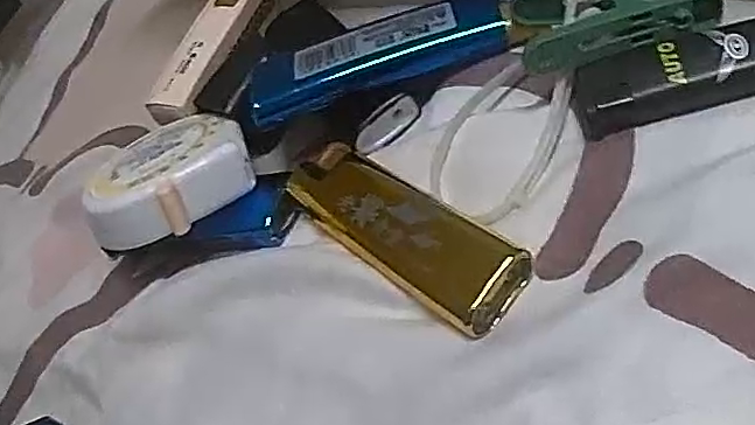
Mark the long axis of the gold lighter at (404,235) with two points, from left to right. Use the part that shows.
(299,162) and (510,308)
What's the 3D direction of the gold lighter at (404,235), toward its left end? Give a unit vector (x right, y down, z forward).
x=-0.59, y=-0.40, z=0.70
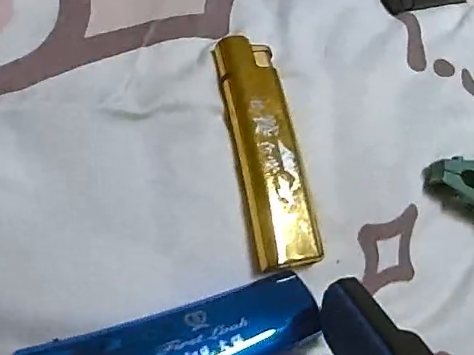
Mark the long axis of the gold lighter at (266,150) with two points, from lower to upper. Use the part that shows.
(291,267) and (233,34)
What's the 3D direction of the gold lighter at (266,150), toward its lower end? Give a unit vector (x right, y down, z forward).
x=0.20, y=0.92, z=-0.34
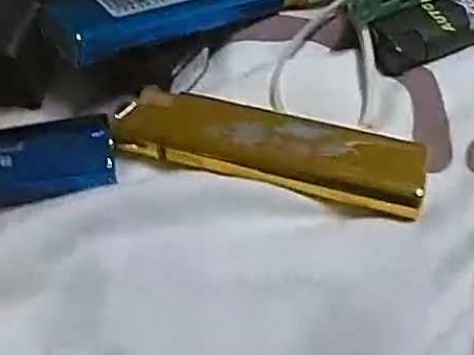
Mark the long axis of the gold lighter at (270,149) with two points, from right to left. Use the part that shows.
(425,186) and (114,113)
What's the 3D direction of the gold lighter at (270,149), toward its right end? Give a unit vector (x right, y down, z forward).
x=0.95, y=0.23, z=-0.22
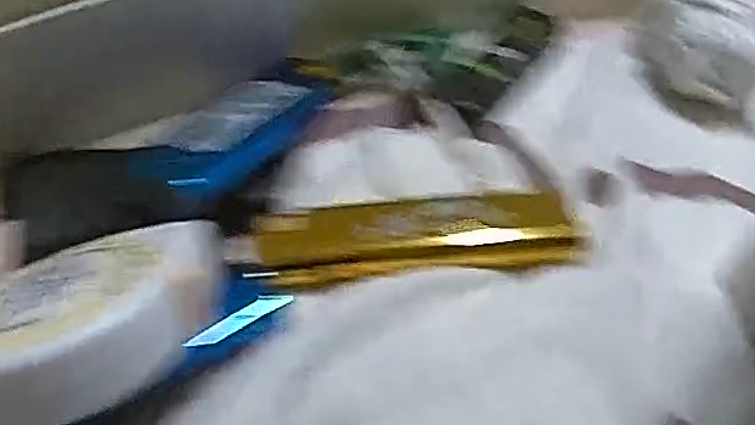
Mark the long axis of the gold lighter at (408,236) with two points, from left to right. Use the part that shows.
(236,258) and (581,223)
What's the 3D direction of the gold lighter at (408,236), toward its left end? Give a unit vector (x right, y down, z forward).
x=-0.97, y=0.10, z=-0.21
